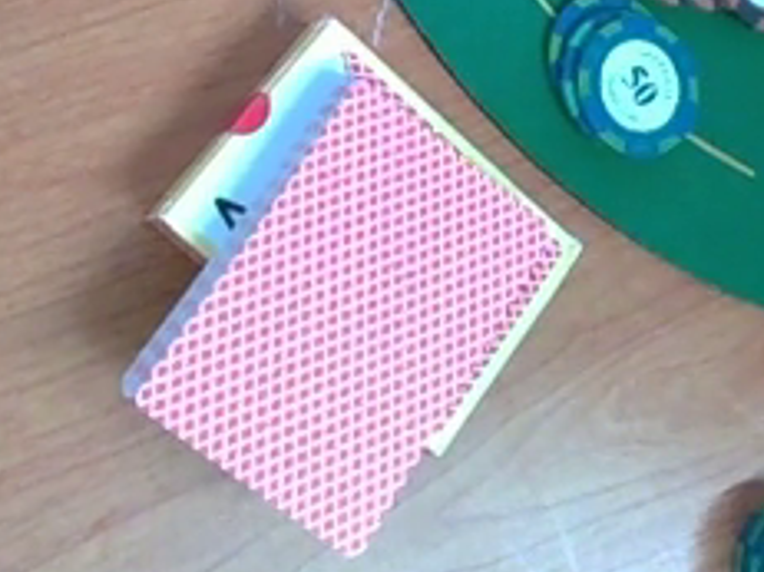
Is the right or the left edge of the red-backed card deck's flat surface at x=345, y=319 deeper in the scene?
The right edge
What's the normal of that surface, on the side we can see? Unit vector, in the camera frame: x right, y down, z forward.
x=0.37, y=0.05, z=-0.93
